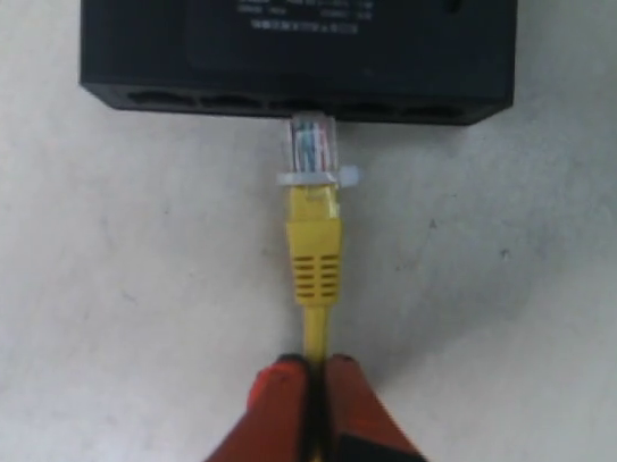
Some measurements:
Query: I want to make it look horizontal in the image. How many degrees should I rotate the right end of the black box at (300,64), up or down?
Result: turn it 1 degree up
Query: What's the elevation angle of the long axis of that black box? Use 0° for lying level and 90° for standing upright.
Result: 0 degrees
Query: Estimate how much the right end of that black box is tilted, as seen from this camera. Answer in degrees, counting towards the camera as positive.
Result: -3
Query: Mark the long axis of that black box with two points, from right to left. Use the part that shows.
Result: (516,68) and (78,59)
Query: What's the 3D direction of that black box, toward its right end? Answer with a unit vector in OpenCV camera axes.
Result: [1.00, 0.00, 0.06]
